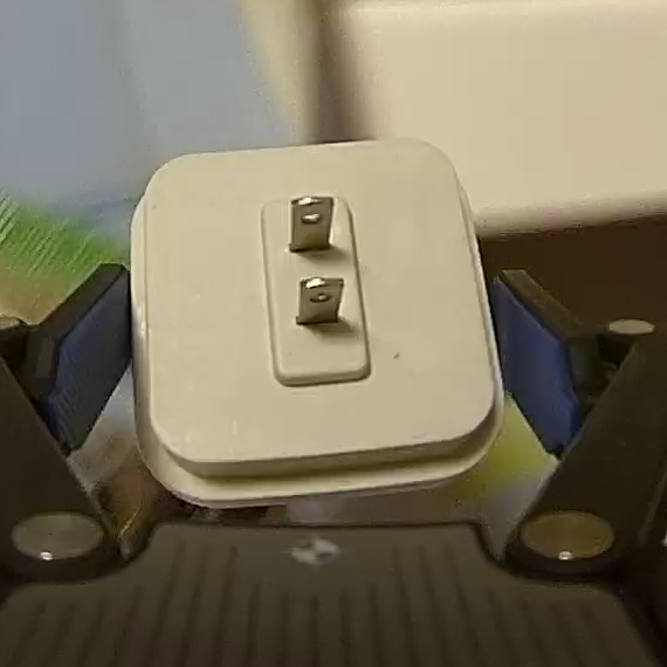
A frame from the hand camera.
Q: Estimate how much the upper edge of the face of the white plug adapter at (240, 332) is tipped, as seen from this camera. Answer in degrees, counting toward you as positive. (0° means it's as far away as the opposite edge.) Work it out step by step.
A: Normal (right, down, forward): [0.04, -0.38, -0.92]
Result: -22
